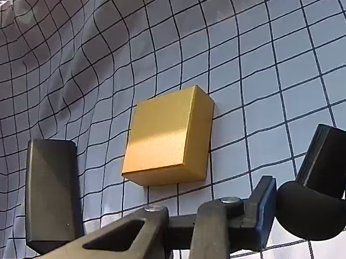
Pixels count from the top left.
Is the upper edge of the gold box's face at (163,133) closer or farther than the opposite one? Farther
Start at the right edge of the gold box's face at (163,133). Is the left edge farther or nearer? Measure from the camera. Farther
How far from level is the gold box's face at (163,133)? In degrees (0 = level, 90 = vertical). 1°
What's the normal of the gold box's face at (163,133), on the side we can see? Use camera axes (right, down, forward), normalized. x=-0.62, y=-0.45, z=-0.64
